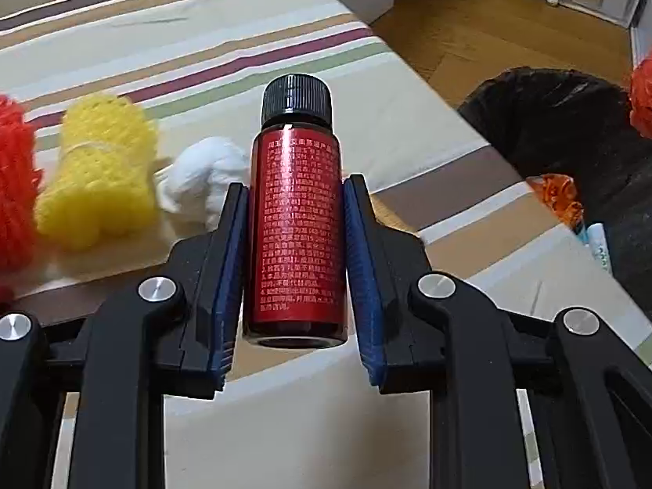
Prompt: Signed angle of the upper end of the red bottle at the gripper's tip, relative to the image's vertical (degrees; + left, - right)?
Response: -2

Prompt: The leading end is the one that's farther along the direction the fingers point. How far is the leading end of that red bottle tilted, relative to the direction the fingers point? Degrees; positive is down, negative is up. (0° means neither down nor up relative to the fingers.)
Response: -35

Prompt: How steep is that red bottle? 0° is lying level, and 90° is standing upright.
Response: 12 deg

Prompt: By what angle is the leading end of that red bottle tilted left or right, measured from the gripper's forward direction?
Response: right by 2 deg

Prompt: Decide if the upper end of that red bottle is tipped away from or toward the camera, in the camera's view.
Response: away

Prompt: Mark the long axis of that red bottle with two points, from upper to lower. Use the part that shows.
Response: (301, 74) and (293, 348)

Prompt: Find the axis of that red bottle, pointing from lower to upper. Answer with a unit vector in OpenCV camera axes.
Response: x=0.00, y=-0.94, z=0.33

